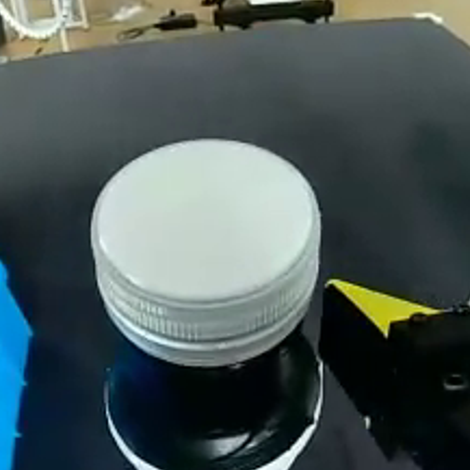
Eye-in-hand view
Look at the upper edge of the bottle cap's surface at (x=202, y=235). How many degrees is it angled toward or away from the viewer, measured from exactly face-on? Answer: 35° away
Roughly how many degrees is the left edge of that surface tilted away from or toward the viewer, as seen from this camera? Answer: 4° away
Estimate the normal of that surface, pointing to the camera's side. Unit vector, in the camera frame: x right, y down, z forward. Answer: (0.00, -0.57, -0.82)
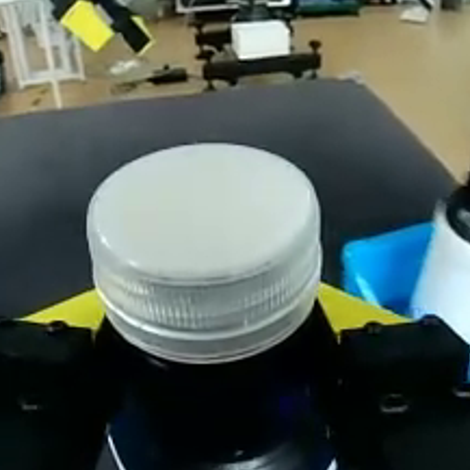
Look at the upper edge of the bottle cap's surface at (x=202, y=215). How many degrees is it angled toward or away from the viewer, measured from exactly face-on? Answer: 45° away
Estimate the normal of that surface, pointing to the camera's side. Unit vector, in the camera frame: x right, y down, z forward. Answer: (-0.05, -0.68, -0.74)
